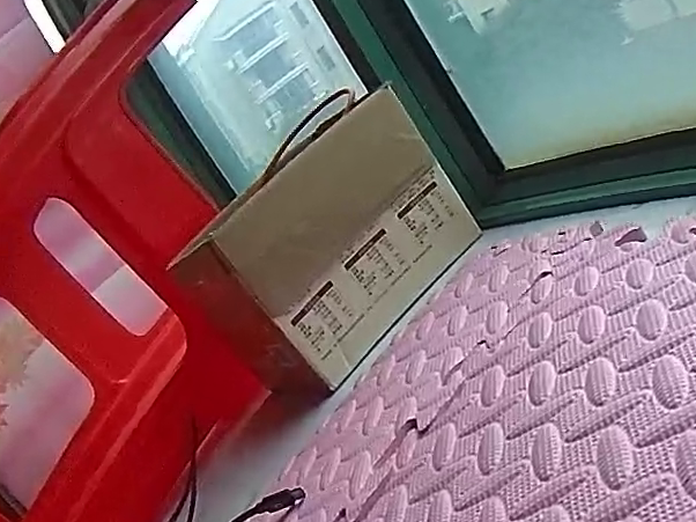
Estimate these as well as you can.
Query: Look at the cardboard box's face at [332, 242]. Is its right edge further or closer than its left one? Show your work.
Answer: Normal (right, down, forward): [0.38, -0.11, -0.92]
Result: Further
